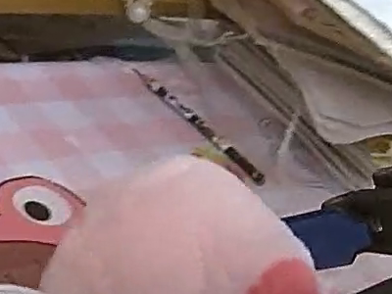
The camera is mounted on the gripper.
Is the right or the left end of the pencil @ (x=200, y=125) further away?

left

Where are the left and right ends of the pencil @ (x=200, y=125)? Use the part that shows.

(x=134, y=70) and (x=264, y=183)

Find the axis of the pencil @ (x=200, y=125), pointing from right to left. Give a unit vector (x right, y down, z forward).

[-0.68, -0.58, 0.44]

